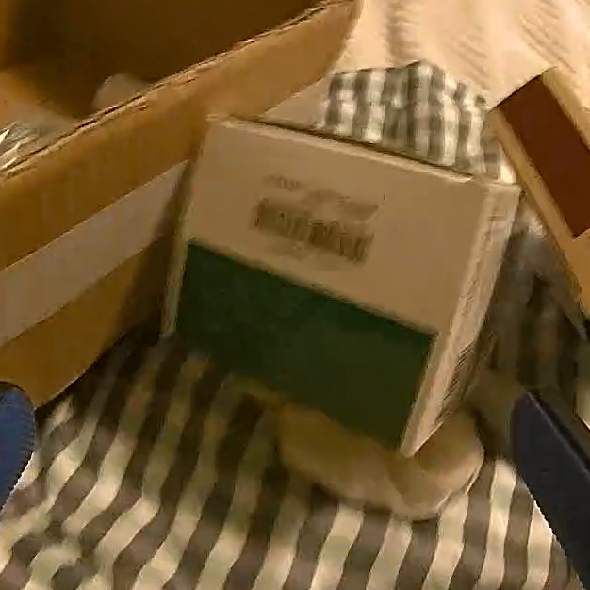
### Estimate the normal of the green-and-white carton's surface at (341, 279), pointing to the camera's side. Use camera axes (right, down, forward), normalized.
(-0.52, 0.15, -0.84)

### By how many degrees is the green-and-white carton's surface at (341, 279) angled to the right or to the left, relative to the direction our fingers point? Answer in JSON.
{"direction": "left", "degrees": 35}

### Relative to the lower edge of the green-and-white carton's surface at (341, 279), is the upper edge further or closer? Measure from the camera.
Closer.

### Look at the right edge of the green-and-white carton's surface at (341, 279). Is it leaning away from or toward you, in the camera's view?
Toward.

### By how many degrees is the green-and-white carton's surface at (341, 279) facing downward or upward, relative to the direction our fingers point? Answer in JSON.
{"direction": "up", "degrees": 12}

